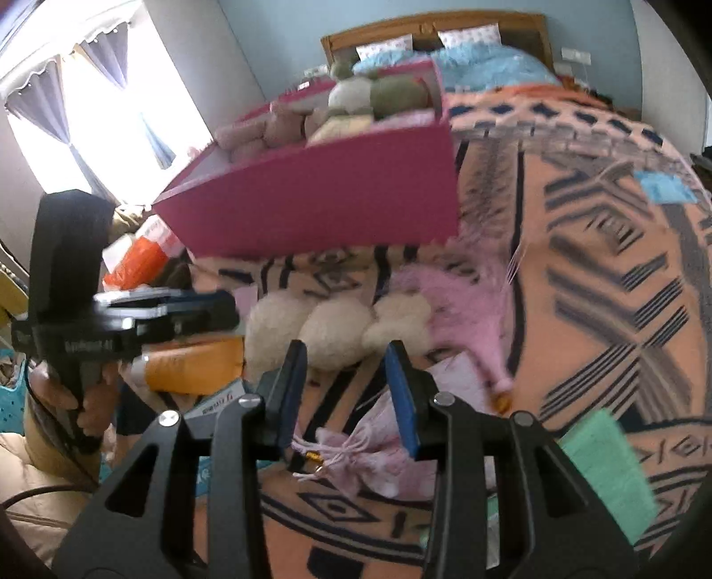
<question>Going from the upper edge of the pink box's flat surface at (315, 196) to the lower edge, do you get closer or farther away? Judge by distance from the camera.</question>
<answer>farther away</answer>
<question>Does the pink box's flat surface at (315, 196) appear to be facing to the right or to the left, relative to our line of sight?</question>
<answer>left</answer>
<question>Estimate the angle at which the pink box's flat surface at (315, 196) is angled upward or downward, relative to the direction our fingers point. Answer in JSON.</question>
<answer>{"direction": "down", "degrees": 40}</answer>
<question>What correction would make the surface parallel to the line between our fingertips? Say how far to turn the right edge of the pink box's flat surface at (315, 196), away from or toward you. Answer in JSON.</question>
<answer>{"turn": "away", "degrees": 14}</answer>
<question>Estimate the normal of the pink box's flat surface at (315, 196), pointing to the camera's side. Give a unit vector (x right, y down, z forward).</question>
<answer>[-0.23, 0.81, -0.54]</answer>
